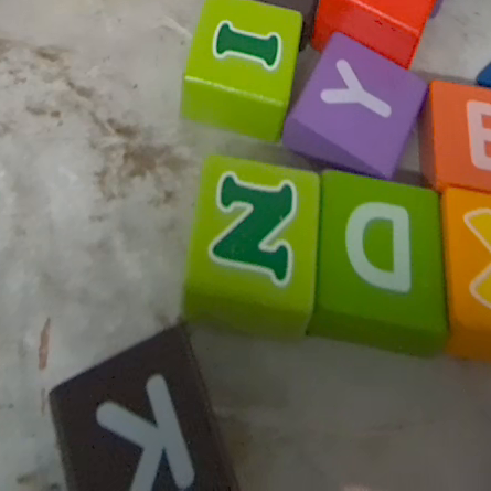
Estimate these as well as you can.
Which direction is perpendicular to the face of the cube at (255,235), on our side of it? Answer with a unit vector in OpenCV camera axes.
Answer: (0.08, -0.36, -0.93)
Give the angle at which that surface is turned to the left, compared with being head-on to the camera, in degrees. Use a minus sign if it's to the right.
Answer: -5
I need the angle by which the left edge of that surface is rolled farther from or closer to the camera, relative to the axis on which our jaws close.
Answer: closer to the camera by 4 degrees
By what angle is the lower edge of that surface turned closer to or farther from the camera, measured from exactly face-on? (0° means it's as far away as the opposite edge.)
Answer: closer to the camera by 22 degrees
